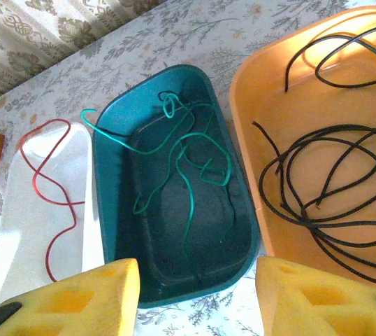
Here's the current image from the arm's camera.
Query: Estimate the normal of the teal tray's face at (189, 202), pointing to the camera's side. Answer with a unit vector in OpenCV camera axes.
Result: x=-0.44, y=-0.25, z=-0.86
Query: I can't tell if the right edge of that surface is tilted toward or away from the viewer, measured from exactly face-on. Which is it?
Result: Toward the viewer.
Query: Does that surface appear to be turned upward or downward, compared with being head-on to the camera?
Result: Upward.
